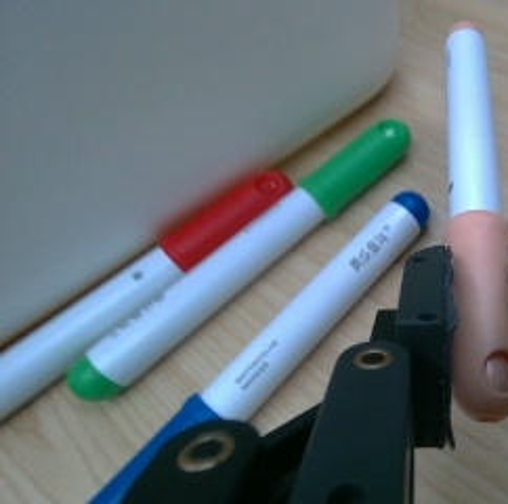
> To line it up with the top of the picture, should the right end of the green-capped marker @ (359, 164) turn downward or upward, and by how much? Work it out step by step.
Ends: right (405, 127); left (313, 202)
Result: Turn it 39° down.
